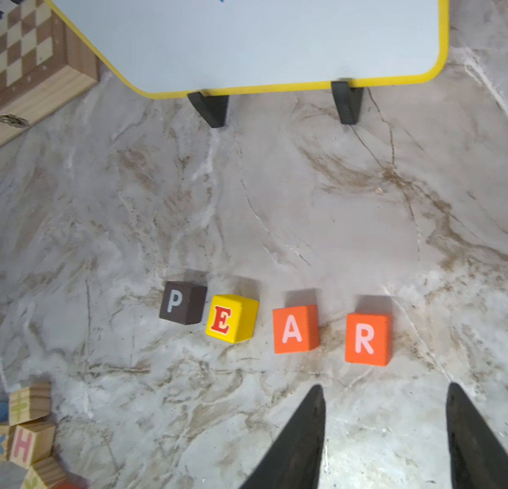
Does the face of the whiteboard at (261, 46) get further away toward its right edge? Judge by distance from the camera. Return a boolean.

false

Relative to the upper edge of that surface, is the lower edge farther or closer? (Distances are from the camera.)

farther

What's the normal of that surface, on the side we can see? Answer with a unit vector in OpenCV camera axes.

x=-0.42, y=0.85, z=-0.32

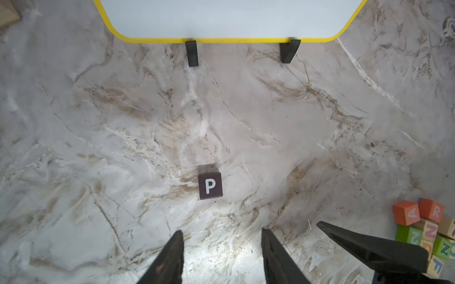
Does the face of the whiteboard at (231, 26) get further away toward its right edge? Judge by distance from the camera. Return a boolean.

true

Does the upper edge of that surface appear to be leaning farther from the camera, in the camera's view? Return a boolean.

false

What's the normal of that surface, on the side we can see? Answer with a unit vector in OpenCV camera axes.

x=0.16, y=0.90, z=-0.40

